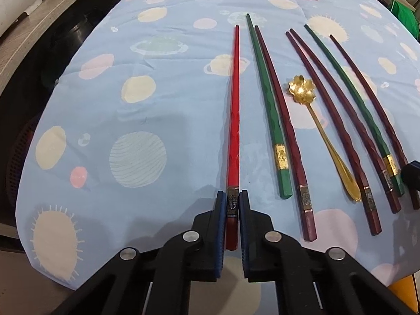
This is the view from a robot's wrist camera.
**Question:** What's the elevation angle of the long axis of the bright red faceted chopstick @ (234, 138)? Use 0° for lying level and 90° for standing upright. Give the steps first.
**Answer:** Ends: lower (231, 251); upper (237, 25)
Axis, upper to lower (right, down, forward): x=-0.08, y=0.90, z=-0.43
Up: x=-0.06, y=-0.39, z=-0.92
Result: 3 degrees

